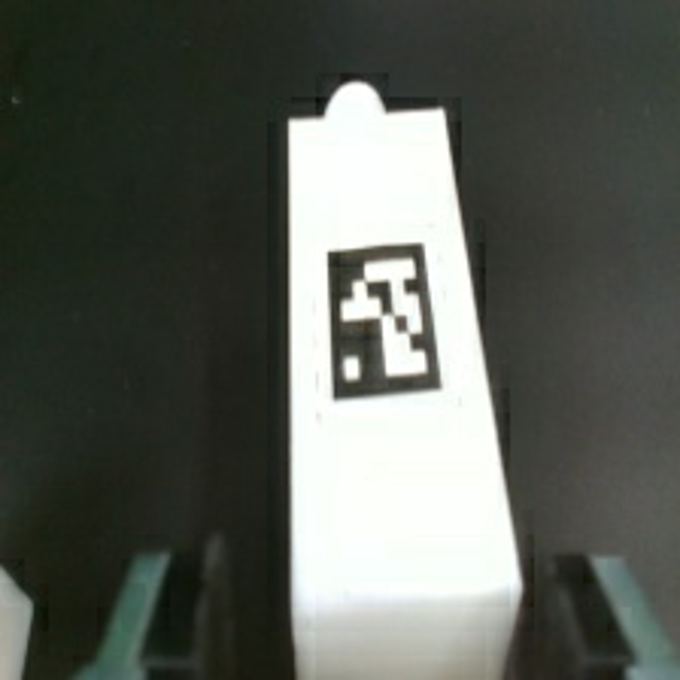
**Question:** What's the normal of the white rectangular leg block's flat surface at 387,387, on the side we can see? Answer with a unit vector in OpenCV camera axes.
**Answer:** x=-0.01, y=-0.60, z=-0.80

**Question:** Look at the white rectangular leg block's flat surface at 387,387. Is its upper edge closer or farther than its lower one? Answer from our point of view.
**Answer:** Farther

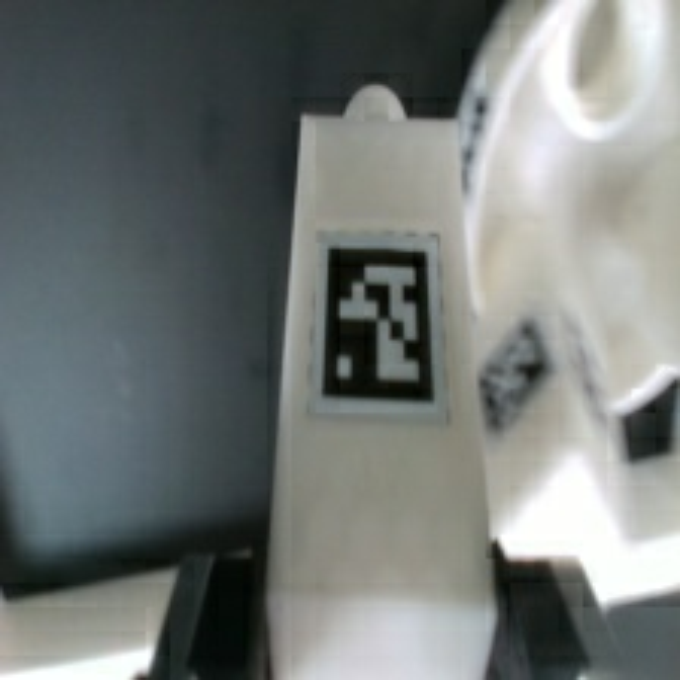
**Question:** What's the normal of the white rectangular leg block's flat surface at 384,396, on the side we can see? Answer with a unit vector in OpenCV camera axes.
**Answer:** x=0.03, y=-0.51, z=-0.86

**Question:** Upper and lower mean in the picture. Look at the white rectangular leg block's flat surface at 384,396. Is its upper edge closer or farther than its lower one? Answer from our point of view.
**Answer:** Farther

